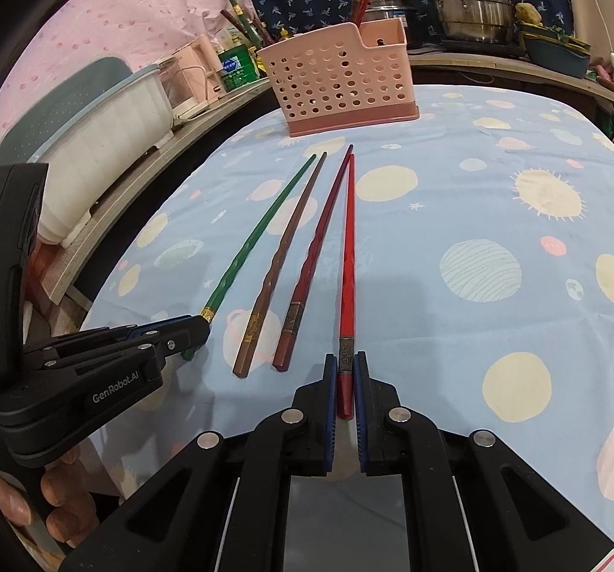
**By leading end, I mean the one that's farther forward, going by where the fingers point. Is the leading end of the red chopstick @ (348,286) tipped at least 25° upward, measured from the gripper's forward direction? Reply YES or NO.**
YES

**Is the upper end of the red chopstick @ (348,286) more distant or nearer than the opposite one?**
More distant

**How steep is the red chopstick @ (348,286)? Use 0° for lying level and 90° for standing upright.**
2°

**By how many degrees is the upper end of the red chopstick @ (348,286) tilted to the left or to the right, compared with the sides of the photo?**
Right by 1°

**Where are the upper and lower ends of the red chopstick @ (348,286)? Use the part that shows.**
(351,154) and (344,419)

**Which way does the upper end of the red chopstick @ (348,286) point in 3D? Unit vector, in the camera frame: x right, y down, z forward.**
(0.11, -0.79, 0.61)

